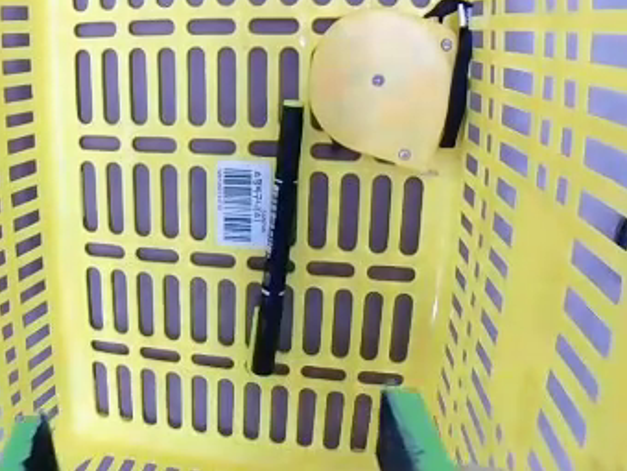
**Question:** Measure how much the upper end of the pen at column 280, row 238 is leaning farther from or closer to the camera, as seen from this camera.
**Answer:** Closer by 19°

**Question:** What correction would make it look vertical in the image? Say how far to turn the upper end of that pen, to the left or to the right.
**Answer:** Turn it left by 7°

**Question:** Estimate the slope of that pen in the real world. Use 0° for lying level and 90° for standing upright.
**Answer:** 0°

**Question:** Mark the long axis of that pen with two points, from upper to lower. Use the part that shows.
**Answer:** column 295, row 101 and column 262, row 376

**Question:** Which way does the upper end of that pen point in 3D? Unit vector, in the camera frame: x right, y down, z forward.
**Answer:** [0.13, -0.95, -0.30]

